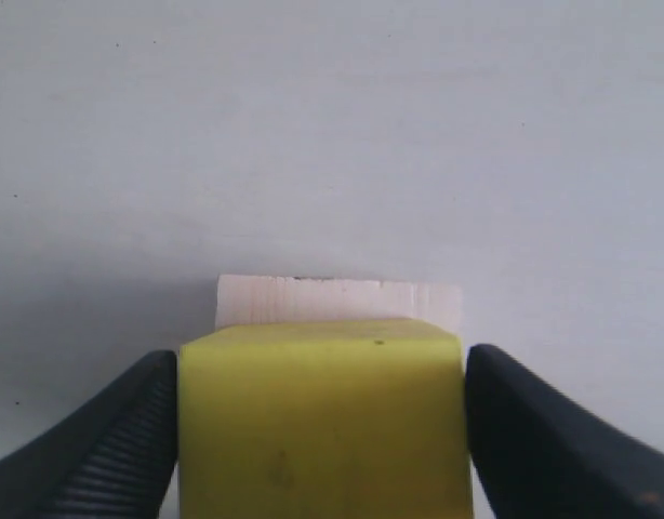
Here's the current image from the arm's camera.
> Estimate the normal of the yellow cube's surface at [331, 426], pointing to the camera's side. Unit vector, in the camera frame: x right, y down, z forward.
(0.04, -0.07, -1.00)
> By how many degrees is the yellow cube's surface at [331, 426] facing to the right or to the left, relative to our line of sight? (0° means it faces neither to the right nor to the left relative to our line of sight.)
right by 2°
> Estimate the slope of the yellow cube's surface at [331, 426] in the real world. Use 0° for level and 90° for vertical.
4°
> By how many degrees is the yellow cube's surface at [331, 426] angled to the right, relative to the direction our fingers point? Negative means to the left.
-1
